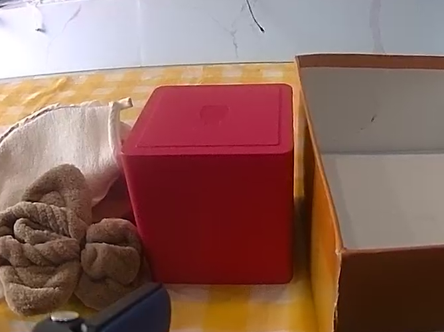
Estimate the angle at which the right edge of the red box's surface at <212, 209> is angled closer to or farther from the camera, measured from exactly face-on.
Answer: 7 degrees closer to the camera
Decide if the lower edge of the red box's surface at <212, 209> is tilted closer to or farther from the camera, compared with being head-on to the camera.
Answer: Farther from the camera
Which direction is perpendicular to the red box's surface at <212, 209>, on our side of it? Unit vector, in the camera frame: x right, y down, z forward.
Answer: [-0.09, 0.51, -0.85]
